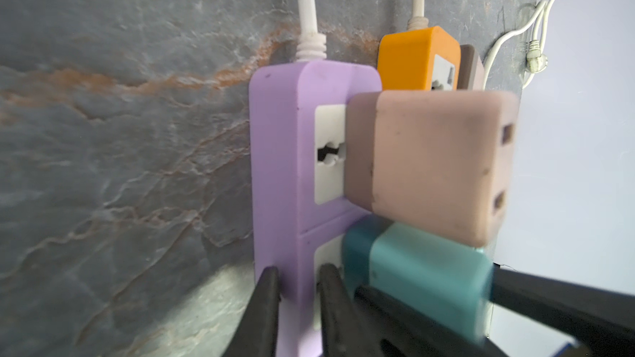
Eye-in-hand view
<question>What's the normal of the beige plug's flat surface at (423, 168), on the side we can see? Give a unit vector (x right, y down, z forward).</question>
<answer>[-0.62, 0.19, -0.76]</answer>
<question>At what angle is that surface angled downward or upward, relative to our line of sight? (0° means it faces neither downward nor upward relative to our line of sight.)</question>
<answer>10 deg down</answer>
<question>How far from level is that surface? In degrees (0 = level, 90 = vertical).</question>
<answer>83 deg</answer>
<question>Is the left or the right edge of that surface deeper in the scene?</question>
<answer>left</answer>
